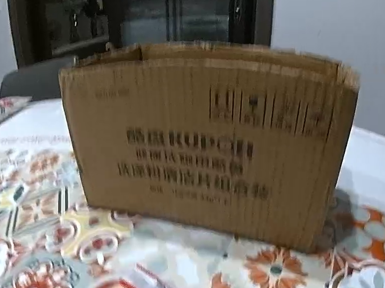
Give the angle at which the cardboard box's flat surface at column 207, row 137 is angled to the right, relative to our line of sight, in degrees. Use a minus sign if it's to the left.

-21

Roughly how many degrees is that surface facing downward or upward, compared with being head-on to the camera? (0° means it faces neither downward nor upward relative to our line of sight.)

down by 24 degrees

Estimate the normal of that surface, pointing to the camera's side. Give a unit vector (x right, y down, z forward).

(-0.37, 0.41, -0.83)

